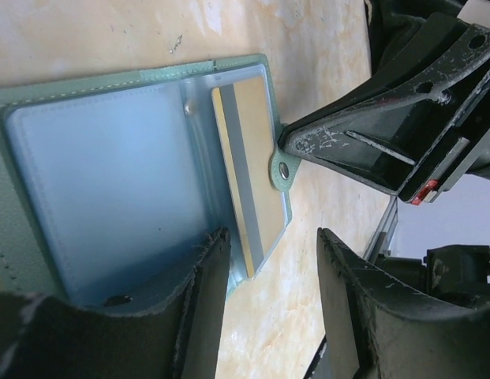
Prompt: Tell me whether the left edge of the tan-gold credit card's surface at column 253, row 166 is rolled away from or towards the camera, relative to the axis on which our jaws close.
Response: towards the camera

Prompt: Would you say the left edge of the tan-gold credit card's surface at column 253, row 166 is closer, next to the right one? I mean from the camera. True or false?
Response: true

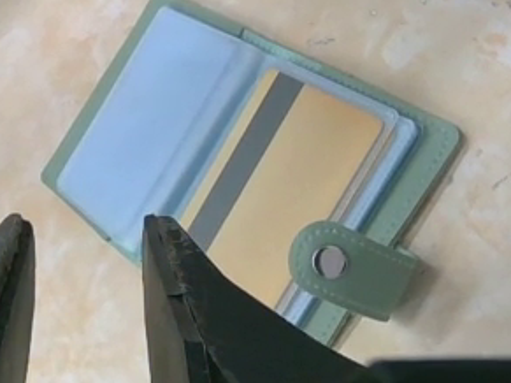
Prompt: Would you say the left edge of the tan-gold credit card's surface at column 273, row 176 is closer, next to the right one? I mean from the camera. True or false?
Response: false

